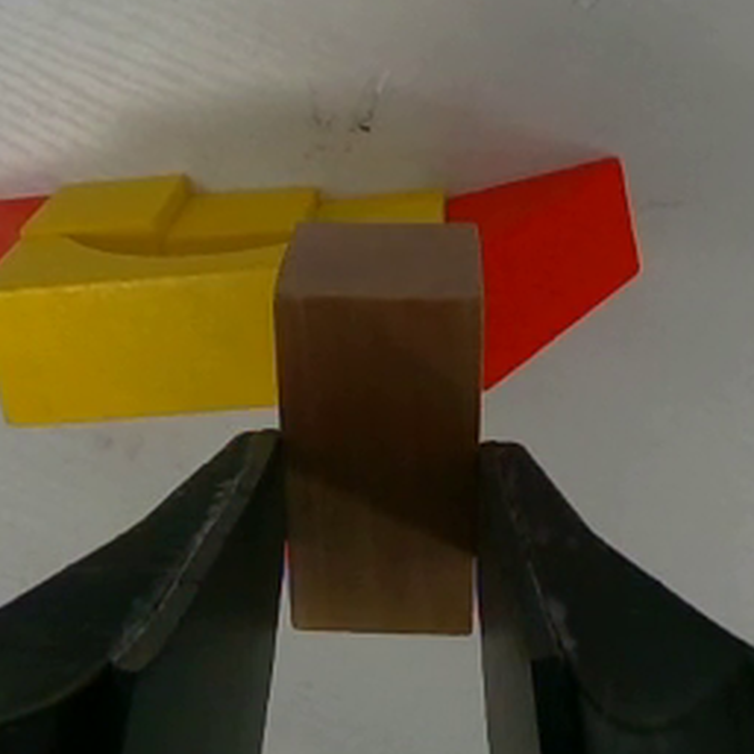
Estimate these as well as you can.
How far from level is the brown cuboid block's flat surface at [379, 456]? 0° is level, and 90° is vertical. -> 2 degrees
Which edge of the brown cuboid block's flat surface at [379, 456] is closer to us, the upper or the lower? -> upper
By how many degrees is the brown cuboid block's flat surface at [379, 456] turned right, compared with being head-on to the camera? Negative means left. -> -5
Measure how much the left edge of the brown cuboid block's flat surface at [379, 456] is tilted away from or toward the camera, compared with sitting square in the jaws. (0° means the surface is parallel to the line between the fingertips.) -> 2 degrees away
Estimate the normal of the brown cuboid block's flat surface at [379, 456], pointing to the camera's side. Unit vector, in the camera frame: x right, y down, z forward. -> [-0.07, 0.47, -0.88]
